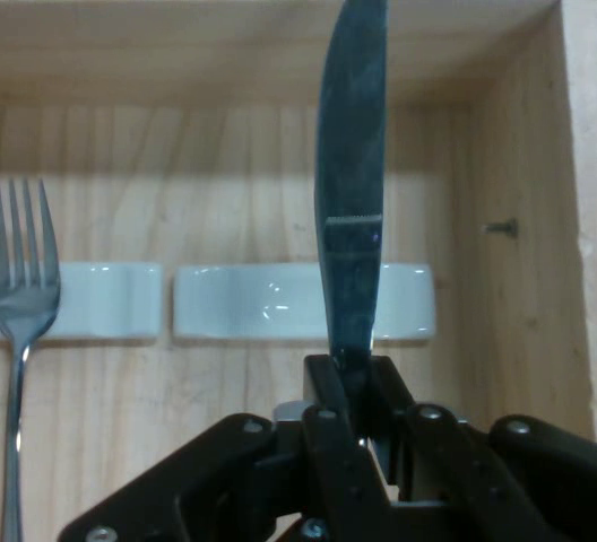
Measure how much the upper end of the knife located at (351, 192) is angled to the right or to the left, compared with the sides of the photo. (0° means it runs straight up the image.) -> 1 degree to the right
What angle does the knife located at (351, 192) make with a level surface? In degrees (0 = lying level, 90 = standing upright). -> 21 degrees
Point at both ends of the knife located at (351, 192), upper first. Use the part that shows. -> (355, 0) and (349, 372)
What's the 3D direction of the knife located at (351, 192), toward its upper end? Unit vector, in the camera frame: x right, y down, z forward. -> x=0.00, y=-0.98, z=-0.19
